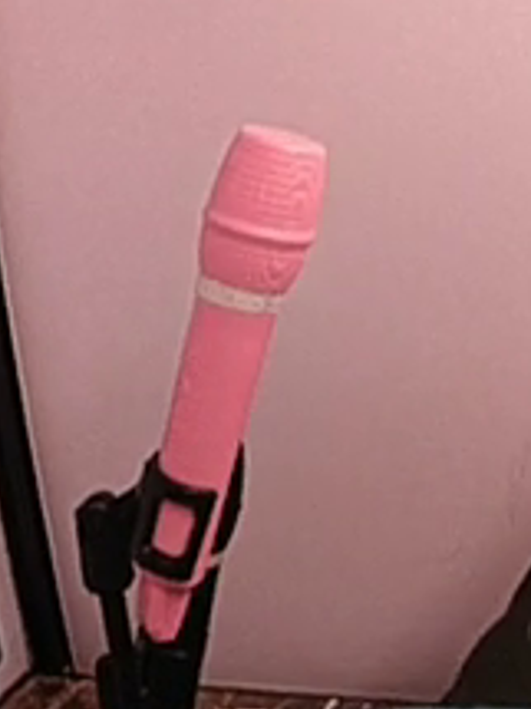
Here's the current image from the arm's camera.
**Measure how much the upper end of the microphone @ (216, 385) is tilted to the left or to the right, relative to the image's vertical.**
13° to the right

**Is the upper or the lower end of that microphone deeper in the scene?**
the lower end

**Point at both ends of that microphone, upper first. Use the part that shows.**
(282, 130) and (159, 642)

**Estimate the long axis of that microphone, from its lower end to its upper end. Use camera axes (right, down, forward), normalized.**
(0.23, -0.91, -0.34)

